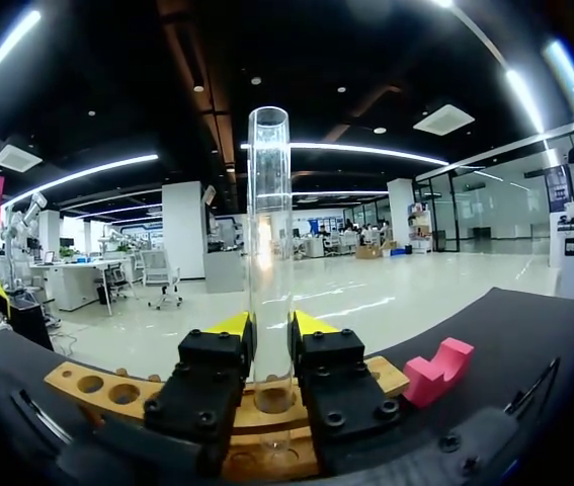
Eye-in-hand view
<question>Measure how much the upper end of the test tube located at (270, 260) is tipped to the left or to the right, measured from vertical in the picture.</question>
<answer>1 degree to the left</answer>
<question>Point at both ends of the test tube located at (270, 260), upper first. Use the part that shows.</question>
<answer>(268, 106) and (275, 412)</answer>
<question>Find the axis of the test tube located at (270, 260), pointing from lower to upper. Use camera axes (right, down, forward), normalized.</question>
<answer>x=-0.03, y=-1.00, z=0.03</answer>
